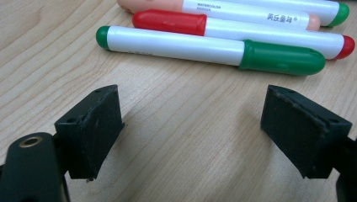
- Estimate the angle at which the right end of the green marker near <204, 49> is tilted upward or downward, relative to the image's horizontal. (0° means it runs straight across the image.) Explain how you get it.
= Ends: right <324, 65>; left <96, 36>
Result: Downward by 7°
